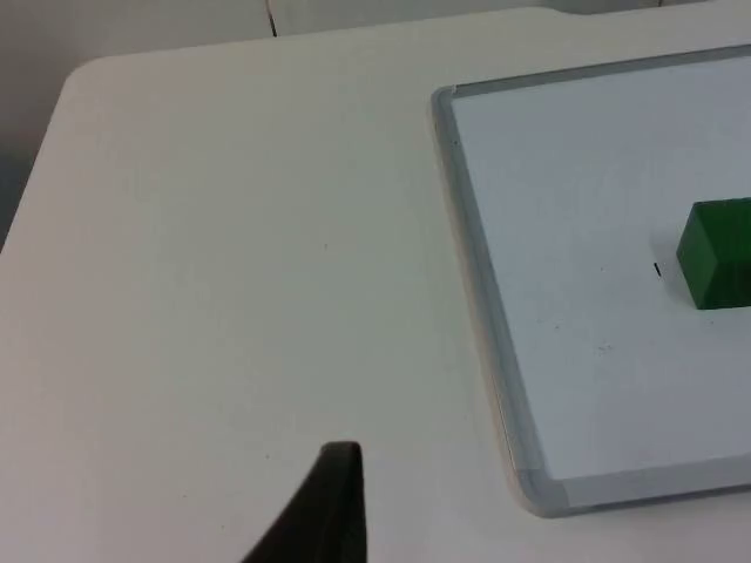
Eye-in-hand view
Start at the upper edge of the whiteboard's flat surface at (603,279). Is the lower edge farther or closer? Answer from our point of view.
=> closer
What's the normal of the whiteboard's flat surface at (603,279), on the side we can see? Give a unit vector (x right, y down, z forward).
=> [-0.10, -0.65, -0.76]
